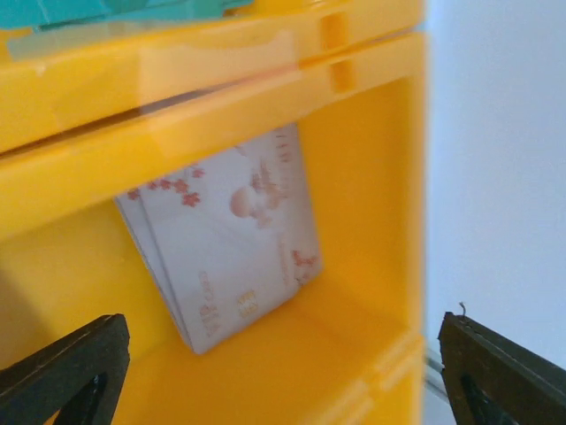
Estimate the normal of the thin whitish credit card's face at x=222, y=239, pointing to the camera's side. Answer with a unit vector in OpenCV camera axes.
(0.59, 0.35, -0.73)
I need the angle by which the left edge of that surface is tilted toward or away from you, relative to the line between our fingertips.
36° toward me.
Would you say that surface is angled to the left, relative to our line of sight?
No.
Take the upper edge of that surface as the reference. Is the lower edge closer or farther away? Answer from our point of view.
Farther away.
